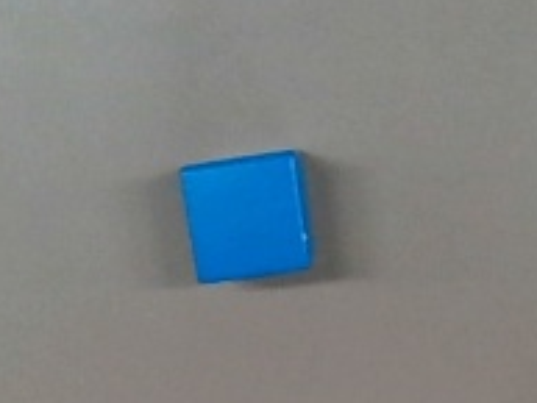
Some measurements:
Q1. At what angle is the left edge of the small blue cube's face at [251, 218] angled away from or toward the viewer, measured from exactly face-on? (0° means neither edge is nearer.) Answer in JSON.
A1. {"direction": "away", "degrees": 9}

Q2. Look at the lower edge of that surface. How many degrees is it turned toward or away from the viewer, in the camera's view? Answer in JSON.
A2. {"direction": "away", "degrees": 4}

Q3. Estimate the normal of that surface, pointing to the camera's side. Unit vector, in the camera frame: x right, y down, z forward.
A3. x=-0.14, y=0.05, z=-0.99

